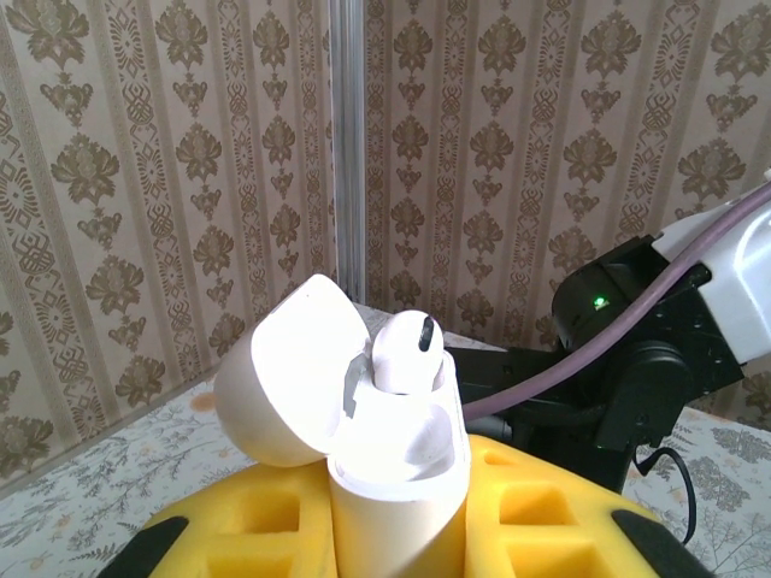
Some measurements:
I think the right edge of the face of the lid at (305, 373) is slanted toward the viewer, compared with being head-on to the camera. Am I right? Nope
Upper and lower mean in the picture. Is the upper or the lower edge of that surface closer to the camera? Lower
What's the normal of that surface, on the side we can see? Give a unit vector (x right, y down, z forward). [0.83, -0.54, -0.17]
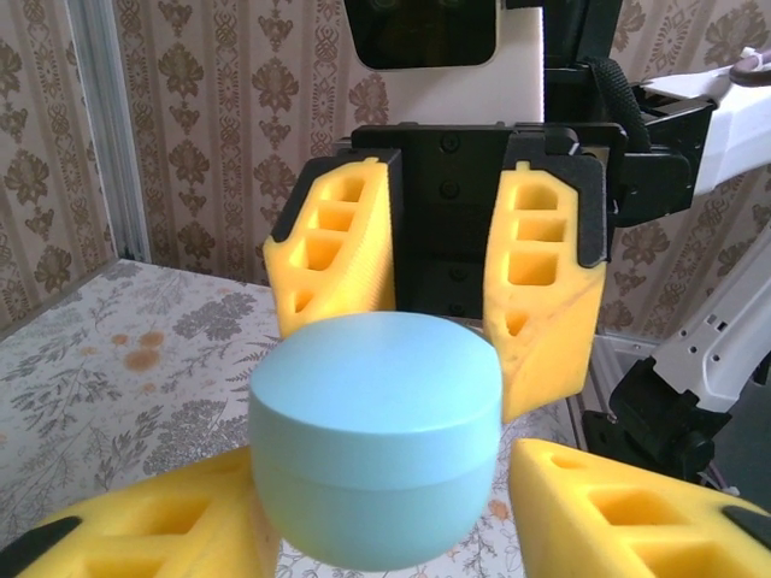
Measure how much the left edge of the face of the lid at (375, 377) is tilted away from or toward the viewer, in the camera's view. Toward by 3°
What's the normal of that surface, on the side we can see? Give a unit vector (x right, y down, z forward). [0.04, -0.94, -0.33]
